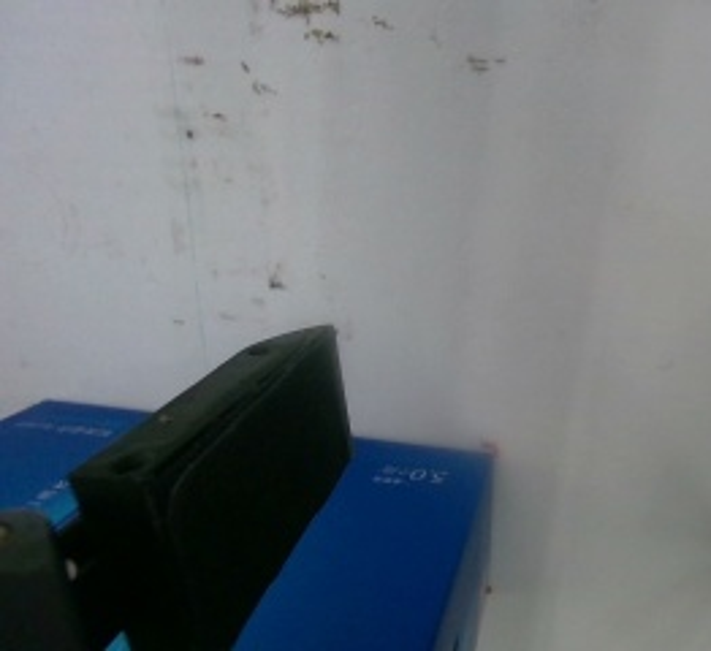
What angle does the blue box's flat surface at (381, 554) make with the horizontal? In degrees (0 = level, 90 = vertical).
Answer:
87°.
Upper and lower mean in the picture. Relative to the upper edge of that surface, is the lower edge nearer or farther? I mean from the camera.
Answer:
Nearer.
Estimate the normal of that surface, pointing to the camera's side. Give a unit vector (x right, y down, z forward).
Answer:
x=-0.05, y=-0.92, z=-0.38
